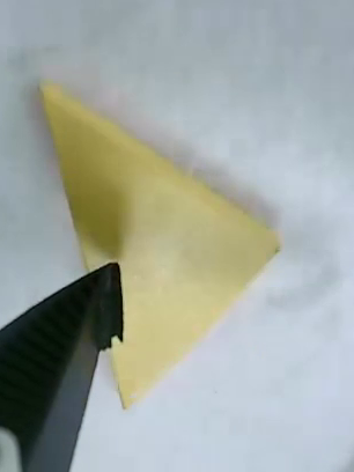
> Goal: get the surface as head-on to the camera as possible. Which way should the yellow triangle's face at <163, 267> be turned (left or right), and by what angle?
turn it left by 3°
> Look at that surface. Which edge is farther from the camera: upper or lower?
lower
